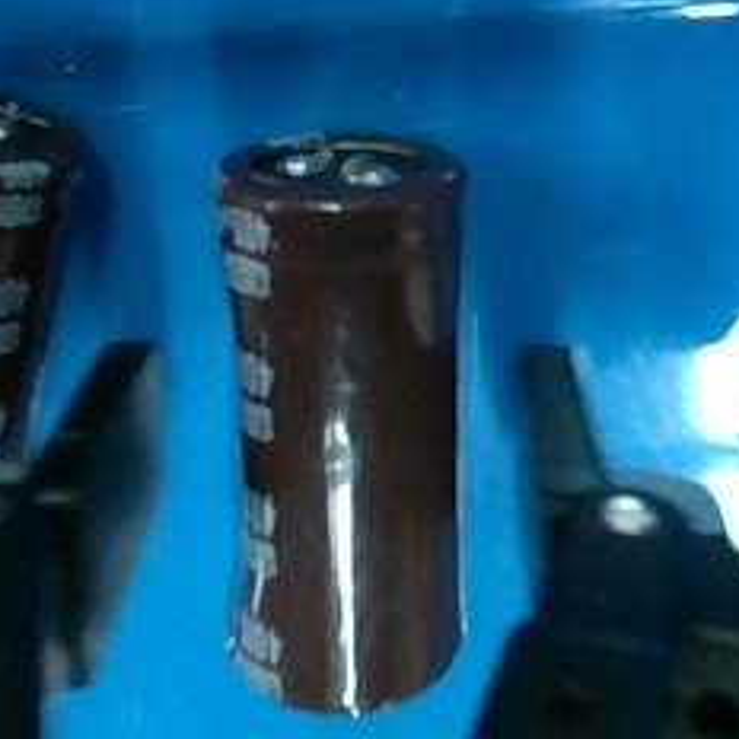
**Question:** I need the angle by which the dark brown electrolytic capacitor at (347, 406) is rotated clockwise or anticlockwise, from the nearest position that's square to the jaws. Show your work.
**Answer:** Ends: lower (355, 715); upper (340, 134)
Axis, upper to lower (right, down, forward): [0.02, 0.89, 0.46]
Fingers: [0.03, -0.38, 0.93]
Result: 0°

